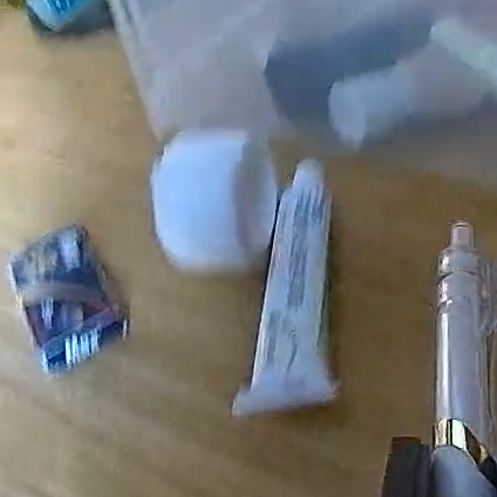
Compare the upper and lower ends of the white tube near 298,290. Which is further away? upper
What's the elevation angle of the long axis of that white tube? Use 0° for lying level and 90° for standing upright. 6°
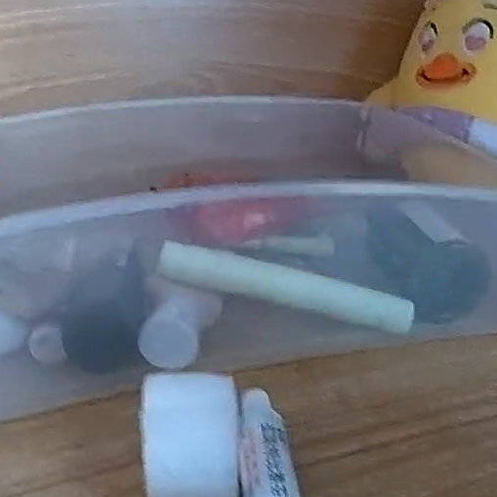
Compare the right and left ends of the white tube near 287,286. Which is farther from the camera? right
